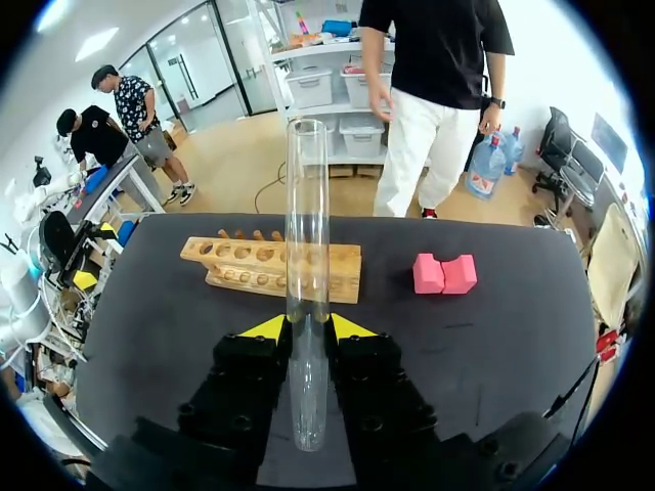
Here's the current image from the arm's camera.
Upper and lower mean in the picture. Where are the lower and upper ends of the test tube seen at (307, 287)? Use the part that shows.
(310, 451) and (308, 119)
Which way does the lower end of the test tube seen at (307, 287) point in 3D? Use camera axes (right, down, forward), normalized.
[0.02, 0.99, -0.17]
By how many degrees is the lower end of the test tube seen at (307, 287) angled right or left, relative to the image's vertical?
0°
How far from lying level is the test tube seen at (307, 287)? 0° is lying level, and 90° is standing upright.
26°
